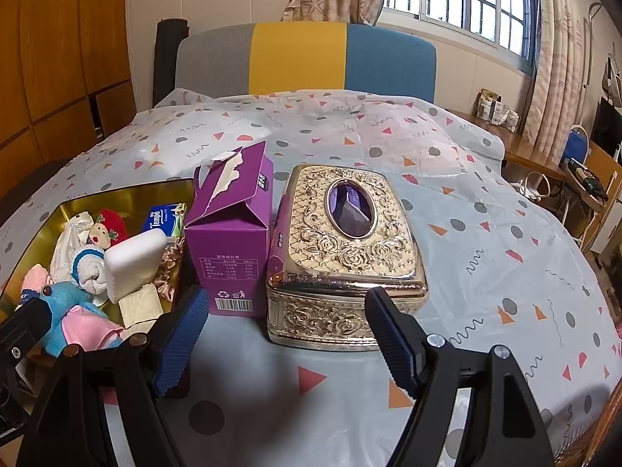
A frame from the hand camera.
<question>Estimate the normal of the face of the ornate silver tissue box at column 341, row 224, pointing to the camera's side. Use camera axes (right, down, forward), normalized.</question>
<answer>(0.10, -0.73, -0.68)</answer>
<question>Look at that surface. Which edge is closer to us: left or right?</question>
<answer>Left.</answer>
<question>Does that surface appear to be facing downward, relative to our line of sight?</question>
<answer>No.</answer>
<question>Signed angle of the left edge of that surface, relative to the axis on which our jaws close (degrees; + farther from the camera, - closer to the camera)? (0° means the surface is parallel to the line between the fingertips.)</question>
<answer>-2</answer>
